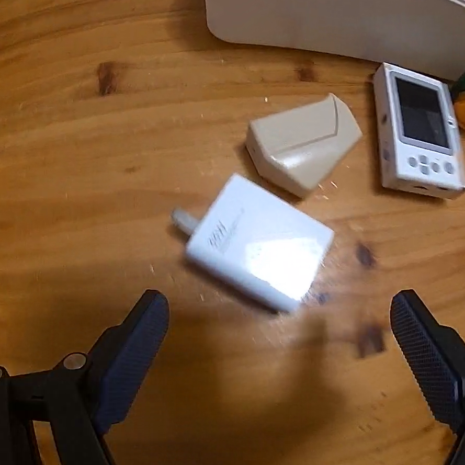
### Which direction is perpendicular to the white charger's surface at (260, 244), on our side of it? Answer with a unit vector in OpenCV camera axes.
(0.06, -0.24, -0.97)

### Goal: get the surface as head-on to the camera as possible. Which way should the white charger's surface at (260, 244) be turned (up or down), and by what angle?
Turn it 12 deg down

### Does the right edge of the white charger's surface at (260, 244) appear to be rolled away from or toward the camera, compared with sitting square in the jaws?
Away from the camera

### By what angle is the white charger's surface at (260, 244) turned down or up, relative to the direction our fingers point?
34 deg up

